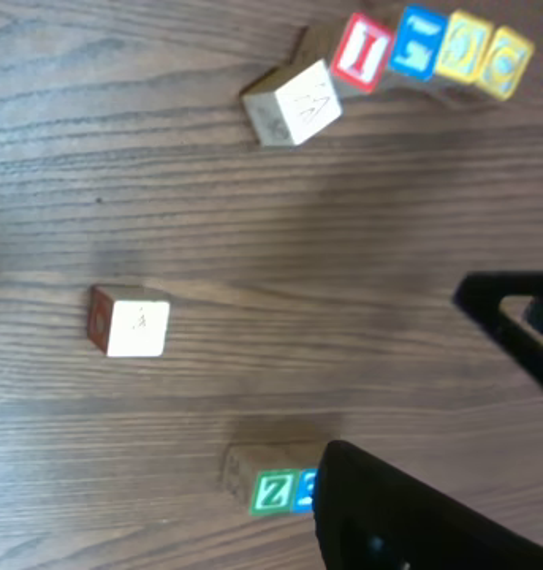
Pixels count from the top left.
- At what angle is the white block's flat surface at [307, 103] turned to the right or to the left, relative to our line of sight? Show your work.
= Normal (right, down, forward): (0.61, 0.25, -0.75)
Result: Right by 41 deg.
